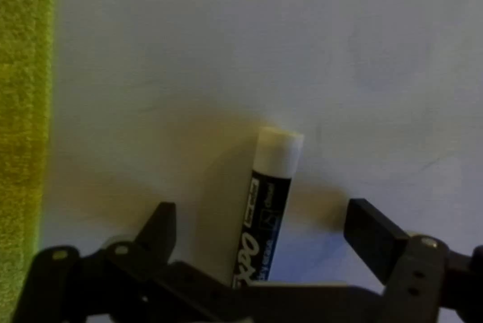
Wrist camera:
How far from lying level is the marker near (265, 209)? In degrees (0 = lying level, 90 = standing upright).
1°
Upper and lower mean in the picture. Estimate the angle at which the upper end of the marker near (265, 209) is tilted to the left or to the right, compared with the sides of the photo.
right by 12°
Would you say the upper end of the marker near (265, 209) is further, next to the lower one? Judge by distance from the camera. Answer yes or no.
no
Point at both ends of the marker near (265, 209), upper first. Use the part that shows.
(282, 129) and (247, 292)
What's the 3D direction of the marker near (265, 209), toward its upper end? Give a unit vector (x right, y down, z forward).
(0.18, -0.96, -0.20)
